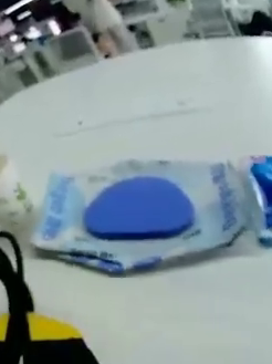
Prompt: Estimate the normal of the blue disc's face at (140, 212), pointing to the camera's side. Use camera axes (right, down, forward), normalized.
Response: x=-0.18, y=-0.71, z=-0.68

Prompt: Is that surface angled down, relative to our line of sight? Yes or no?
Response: No.

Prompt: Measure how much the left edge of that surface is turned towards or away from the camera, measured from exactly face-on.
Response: 11° away.

